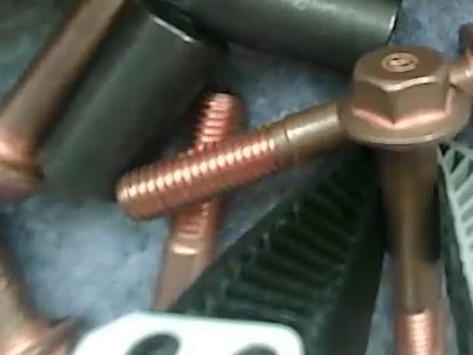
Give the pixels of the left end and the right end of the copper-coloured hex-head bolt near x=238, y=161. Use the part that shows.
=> x=119, y=205 and x=342, y=122
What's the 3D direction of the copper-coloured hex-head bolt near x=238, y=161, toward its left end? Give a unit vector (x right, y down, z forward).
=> [-0.91, 0.33, 0.24]
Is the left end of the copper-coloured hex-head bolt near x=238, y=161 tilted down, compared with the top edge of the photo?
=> yes
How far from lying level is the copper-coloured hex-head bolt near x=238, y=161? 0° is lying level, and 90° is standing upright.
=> 5°
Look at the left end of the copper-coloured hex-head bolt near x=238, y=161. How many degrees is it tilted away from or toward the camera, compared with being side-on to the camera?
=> away from the camera by 14°
